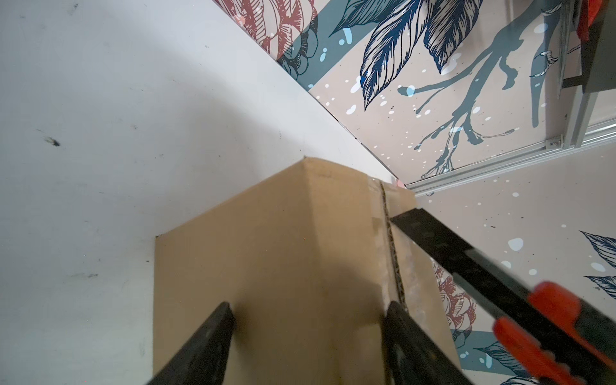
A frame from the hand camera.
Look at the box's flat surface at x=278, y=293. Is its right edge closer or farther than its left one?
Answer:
Closer
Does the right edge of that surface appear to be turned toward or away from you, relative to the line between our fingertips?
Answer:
Toward me
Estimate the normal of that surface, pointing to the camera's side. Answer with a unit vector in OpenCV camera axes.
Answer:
x=-0.62, y=-0.11, z=-0.78
